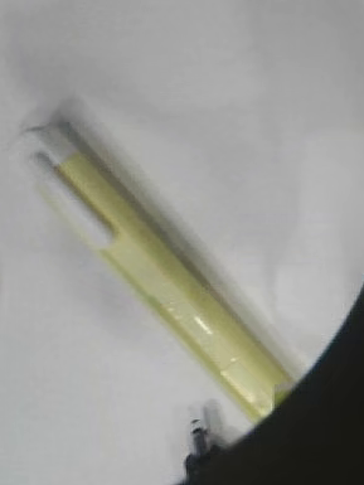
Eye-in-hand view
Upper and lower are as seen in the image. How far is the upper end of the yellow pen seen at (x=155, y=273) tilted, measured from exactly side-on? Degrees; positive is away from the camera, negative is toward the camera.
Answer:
2
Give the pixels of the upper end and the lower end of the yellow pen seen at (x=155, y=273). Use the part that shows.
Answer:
(x=24, y=132) and (x=277, y=404)
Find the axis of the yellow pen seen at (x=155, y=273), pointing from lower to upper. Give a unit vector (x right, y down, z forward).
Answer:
[-0.66, -0.75, 0.04]
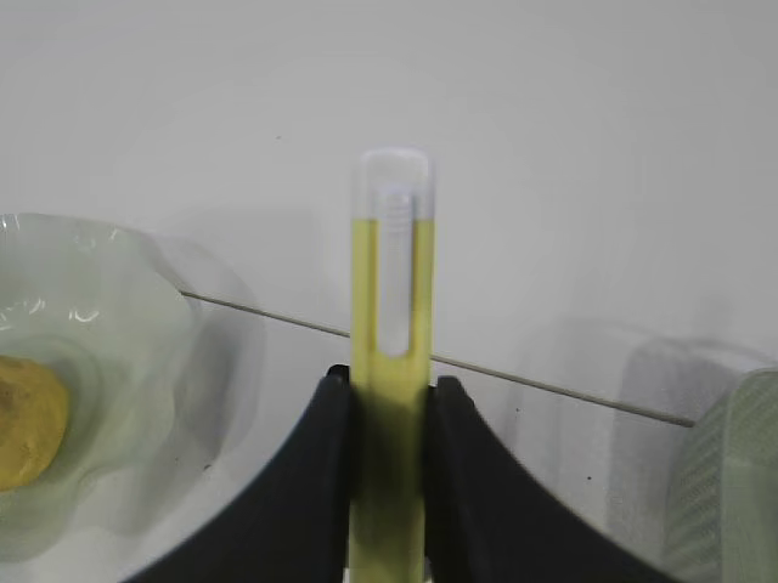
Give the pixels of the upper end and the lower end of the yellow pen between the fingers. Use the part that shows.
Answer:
(x=392, y=148) and (x=391, y=582)
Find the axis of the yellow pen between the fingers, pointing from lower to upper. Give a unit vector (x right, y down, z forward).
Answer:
[0.00, -1.00, -0.04]
